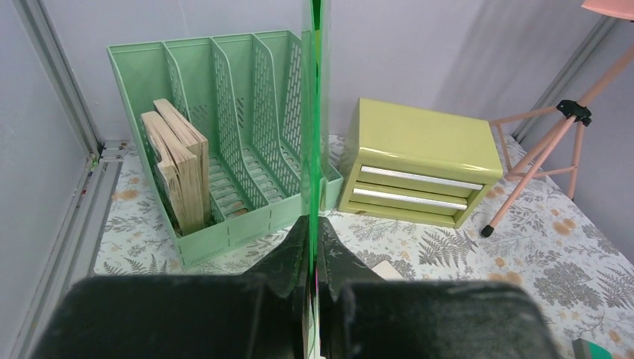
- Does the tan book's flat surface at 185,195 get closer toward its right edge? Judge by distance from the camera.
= Nope.
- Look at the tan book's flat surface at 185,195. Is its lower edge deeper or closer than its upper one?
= Deeper.
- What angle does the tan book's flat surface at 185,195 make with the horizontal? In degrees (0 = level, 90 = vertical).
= 89 degrees.
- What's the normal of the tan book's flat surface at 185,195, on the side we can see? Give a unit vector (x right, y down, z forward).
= x=0.58, y=0.64, z=-0.50
